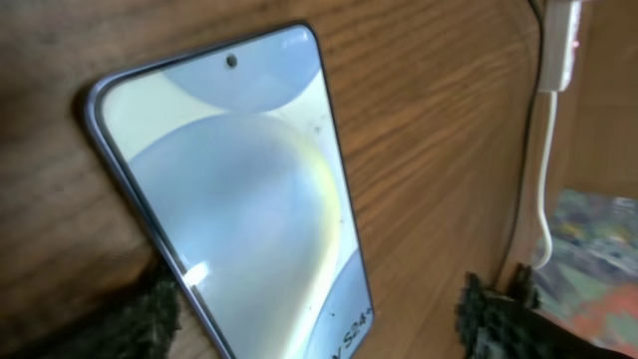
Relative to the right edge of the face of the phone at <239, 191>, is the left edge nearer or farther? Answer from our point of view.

nearer

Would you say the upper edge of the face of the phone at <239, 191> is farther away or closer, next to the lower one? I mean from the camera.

closer

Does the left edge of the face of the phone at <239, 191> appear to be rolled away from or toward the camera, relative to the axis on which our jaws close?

toward the camera

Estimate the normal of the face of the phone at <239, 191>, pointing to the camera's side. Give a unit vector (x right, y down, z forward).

(0.72, 0.20, -0.66)

